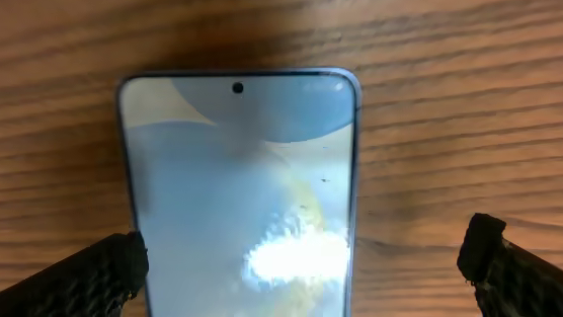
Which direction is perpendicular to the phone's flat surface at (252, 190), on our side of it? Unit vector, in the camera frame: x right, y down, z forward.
[0.00, 0.33, -0.95]
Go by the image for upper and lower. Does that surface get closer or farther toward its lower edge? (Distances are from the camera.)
Farther
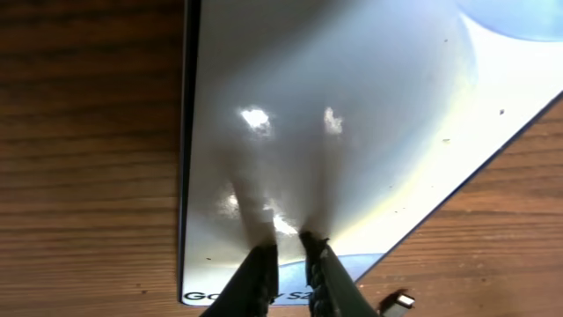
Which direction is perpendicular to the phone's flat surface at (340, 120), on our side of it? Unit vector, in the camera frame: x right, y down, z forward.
[0.07, 0.69, -0.72]
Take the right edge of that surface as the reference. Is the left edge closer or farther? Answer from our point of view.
Closer
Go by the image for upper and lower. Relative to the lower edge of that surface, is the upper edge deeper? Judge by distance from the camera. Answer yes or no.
No
